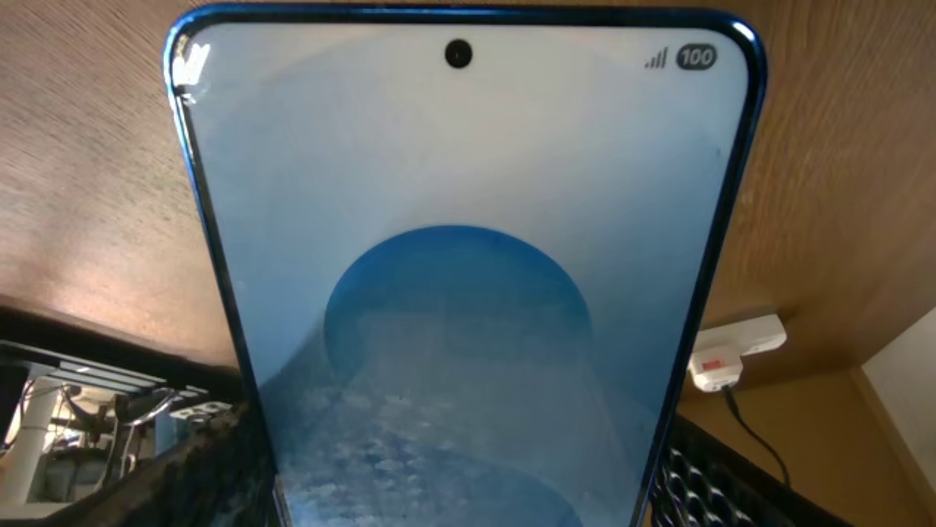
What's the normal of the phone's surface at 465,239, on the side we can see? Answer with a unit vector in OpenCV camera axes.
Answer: [-0.04, 0.43, -0.90]
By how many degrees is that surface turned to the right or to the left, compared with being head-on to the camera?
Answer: 3° left.
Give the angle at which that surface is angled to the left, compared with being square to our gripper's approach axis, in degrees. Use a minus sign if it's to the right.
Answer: 2
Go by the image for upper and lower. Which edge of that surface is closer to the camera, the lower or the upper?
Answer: Upper.
